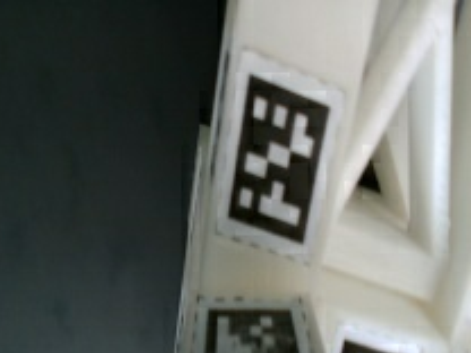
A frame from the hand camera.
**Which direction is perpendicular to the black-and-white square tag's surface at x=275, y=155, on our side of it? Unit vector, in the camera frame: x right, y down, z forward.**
[0.08, 0.22, -0.97]

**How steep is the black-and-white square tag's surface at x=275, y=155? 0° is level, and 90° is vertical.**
2°

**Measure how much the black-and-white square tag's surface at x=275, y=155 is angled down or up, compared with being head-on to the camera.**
Down by 11°

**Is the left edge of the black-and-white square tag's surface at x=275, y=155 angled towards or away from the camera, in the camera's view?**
Towards the camera

